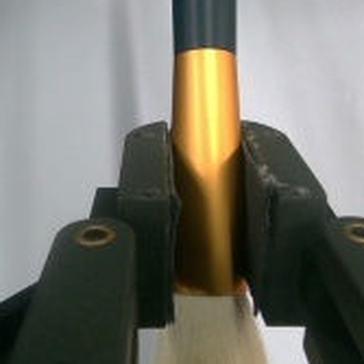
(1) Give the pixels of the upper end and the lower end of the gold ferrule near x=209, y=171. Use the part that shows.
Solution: x=207, y=48 and x=212, y=293
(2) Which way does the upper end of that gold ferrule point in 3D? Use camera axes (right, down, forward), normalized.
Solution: x=-0.01, y=-0.97, z=0.23
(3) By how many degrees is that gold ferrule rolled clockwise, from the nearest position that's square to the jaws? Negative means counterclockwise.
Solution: 0
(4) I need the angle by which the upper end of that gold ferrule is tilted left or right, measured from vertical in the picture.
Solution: left by 1 degree
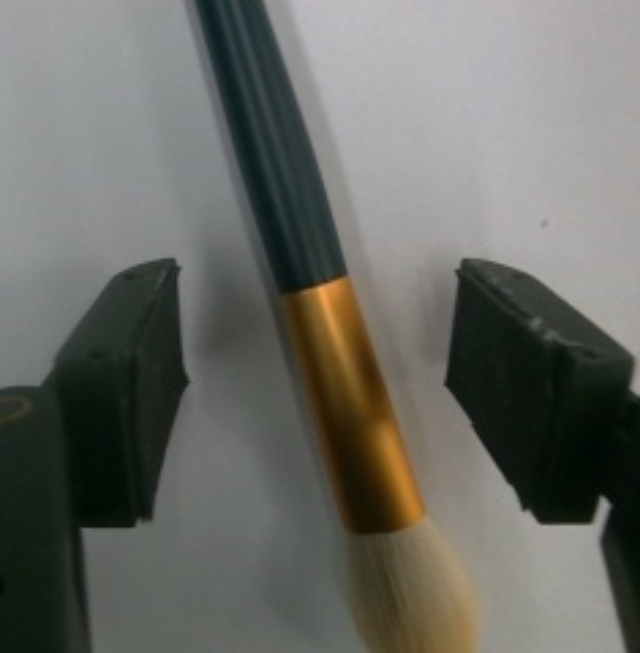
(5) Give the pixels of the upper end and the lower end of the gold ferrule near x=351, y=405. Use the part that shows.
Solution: x=315, y=285 and x=388, y=532
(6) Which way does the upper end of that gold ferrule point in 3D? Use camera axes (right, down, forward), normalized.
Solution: x=-0.28, y=-0.95, z=-0.10
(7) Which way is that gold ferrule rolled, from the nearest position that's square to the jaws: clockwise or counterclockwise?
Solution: counterclockwise
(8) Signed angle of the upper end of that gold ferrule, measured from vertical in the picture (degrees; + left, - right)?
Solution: 16
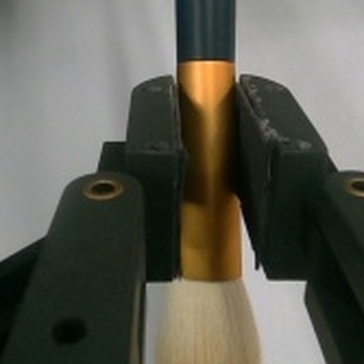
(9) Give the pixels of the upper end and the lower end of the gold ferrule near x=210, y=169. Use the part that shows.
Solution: x=203, y=61 and x=217, y=280
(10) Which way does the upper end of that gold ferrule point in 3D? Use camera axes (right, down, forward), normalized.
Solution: x=-0.07, y=-0.98, z=-0.19
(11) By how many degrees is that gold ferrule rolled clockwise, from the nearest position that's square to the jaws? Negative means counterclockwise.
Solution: -4
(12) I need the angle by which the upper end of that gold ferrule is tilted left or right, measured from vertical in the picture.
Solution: left by 4 degrees
